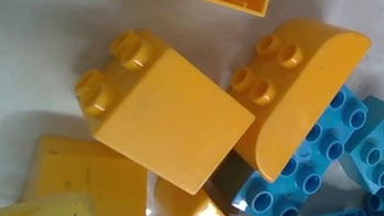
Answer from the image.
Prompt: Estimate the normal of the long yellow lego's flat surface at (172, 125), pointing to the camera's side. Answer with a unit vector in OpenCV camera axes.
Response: (0.33, 0.32, -0.89)

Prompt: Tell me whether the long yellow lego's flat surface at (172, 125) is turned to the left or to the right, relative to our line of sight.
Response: Right

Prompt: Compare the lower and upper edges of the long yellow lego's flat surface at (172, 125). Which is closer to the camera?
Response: Upper

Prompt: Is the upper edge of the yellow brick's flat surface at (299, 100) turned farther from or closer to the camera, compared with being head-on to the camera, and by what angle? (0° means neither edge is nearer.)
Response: Closer by 22°

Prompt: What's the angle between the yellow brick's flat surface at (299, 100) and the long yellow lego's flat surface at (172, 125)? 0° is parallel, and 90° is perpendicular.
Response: 1°

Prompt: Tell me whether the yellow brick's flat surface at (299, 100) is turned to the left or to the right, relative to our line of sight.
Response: Right

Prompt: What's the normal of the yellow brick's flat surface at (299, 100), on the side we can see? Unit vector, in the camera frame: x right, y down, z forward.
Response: (0.34, 0.33, -0.88)

